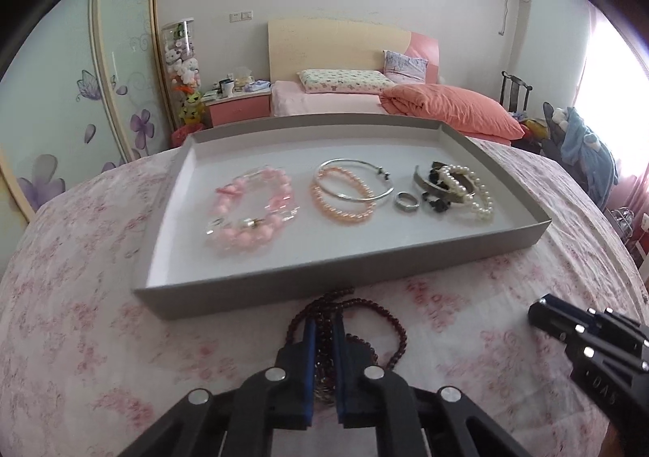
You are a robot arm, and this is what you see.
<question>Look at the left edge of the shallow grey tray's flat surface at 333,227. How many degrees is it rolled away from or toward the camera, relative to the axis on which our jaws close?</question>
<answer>Toward by 1°</answer>
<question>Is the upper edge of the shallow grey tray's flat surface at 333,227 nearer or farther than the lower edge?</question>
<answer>Farther</answer>
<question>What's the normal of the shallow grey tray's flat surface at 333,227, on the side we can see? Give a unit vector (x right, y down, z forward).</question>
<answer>(0.04, -0.70, -0.71)</answer>
